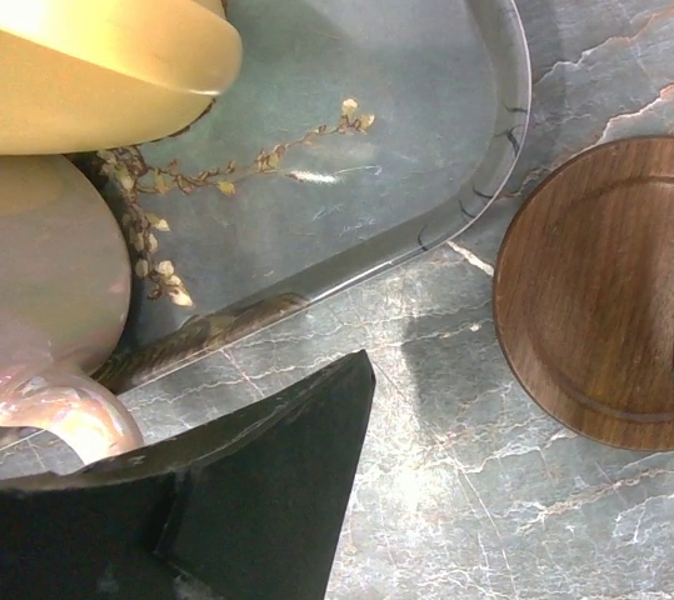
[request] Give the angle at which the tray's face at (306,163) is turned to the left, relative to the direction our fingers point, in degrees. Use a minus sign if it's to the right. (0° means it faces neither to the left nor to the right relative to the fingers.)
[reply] 7
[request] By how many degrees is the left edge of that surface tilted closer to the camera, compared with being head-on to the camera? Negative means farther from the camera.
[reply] -27
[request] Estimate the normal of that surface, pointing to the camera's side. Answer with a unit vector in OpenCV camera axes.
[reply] [-0.41, 0.16, -0.90]
